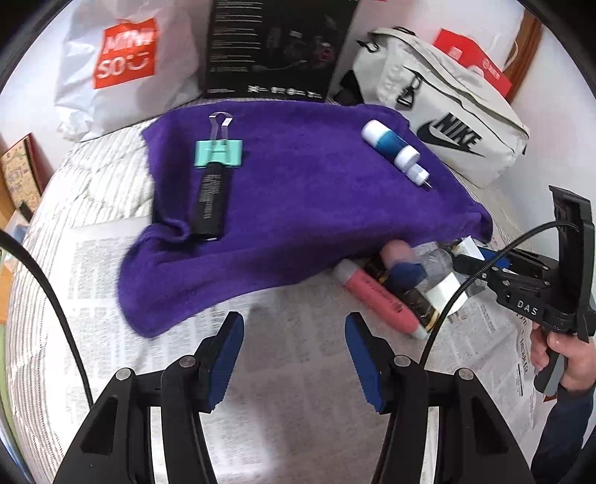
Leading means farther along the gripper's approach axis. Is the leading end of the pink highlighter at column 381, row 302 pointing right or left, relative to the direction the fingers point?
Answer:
left
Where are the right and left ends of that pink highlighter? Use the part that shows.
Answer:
column 424, row 339 and column 337, row 265
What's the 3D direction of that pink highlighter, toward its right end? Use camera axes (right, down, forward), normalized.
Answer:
x=0.75, y=0.61, z=-0.25
